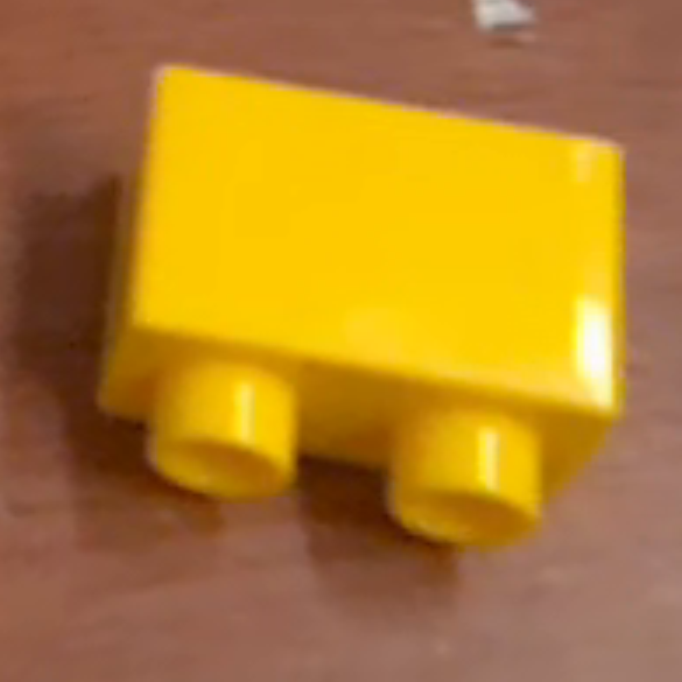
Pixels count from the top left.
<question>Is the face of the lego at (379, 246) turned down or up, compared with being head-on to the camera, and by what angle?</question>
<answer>up by 24 deg</answer>
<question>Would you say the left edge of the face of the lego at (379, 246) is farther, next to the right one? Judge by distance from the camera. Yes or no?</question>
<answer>no</answer>
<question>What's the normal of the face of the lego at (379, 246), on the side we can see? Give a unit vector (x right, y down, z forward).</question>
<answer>x=0.22, y=-0.36, z=-0.90</answer>
